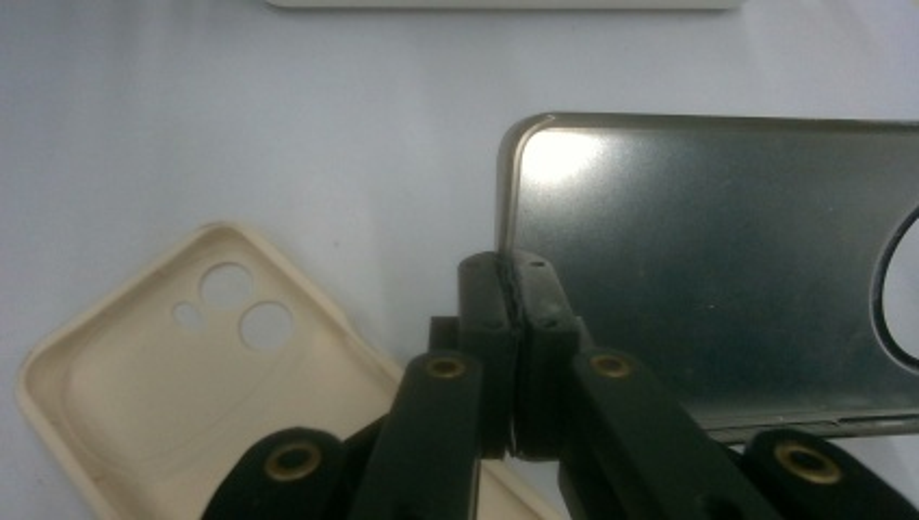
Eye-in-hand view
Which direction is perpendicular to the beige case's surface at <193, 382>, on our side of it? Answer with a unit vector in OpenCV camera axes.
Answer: (0.12, -0.40, -0.91)
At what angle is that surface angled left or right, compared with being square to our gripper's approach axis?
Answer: 9 degrees right
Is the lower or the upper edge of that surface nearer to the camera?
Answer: Lower
